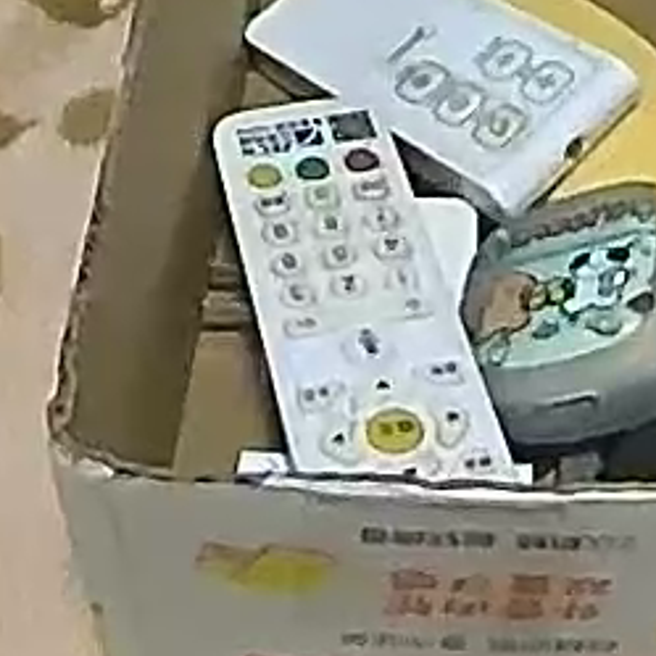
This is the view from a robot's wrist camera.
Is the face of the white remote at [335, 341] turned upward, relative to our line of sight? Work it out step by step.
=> Normal (right, down, forward): x=-0.01, y=-0.64, z=-0.77
Result: yep
